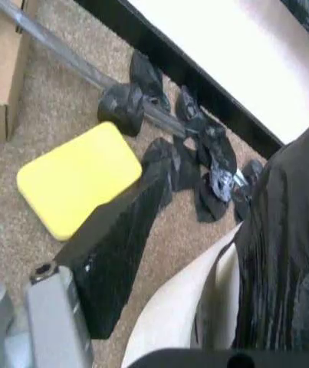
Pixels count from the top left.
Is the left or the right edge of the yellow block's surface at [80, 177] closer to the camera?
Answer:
left
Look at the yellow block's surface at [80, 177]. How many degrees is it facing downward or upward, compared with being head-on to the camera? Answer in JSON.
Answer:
{"direction": "up", "degrees": 20}
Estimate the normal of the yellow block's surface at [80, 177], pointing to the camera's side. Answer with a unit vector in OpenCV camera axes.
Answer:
[0.42, -0.32, -0.85]
